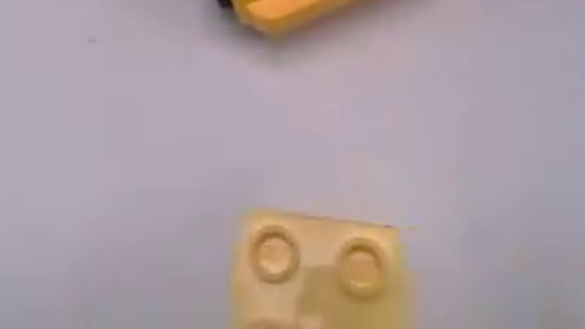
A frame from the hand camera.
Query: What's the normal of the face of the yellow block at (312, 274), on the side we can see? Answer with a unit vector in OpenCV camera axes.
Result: [-0.04, -0.11, -0.99]
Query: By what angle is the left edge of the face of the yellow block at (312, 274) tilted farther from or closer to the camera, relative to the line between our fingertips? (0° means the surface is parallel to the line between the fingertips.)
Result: 4 degrees farther
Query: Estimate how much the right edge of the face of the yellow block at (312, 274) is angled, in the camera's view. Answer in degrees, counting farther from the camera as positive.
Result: -1
